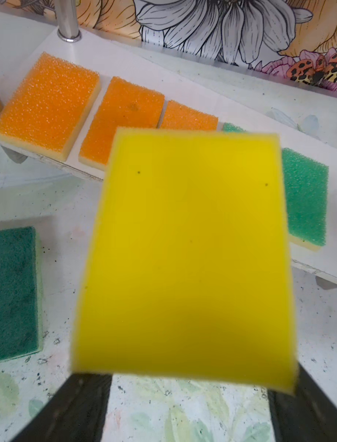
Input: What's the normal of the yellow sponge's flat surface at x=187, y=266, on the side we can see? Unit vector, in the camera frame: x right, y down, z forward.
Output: [-0.09, -0.34, -0.94]
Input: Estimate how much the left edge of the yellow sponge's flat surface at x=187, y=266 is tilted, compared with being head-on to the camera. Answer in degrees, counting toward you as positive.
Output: -1
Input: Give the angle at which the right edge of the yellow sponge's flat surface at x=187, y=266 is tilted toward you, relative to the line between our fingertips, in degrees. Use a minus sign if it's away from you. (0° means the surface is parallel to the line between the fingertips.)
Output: 1
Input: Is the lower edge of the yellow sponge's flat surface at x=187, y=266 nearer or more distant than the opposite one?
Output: Nearer.
